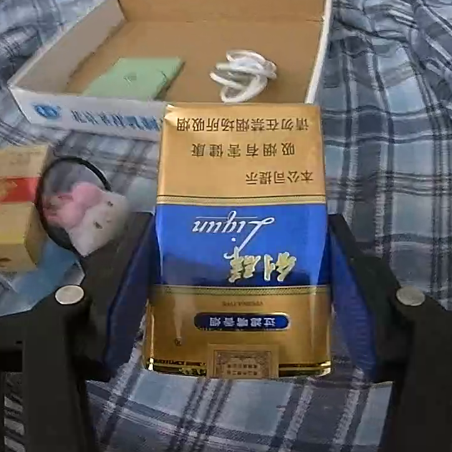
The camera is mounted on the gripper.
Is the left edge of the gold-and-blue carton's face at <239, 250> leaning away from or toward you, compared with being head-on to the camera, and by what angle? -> away by 2°
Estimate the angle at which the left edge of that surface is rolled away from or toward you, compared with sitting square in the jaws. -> away by 3°
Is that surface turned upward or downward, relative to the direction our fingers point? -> up
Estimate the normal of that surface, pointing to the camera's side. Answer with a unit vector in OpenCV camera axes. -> x=-0.07, y=-0.05, z=-1.00
